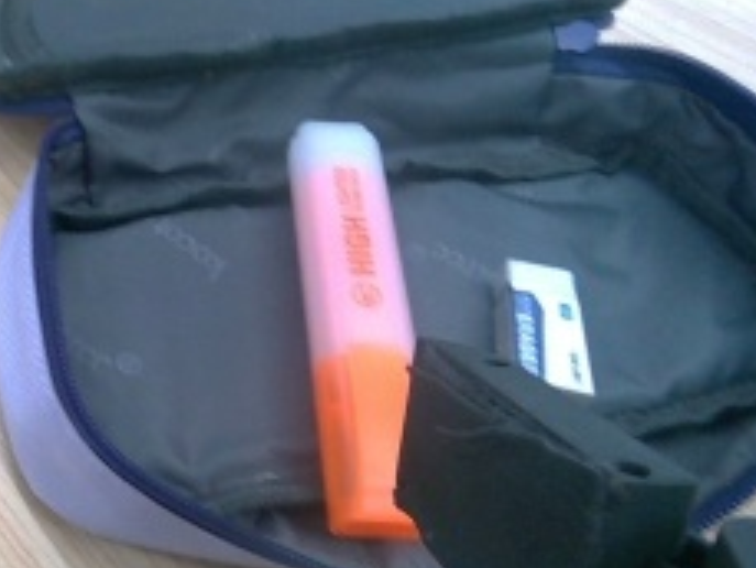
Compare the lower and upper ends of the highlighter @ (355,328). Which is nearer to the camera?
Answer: lower
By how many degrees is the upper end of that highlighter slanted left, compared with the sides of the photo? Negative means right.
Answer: 5
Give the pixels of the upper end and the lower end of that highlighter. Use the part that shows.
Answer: (337,118) and (371,539)
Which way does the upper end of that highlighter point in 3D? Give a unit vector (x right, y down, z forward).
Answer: (-0.09, -0.81, 0.57)
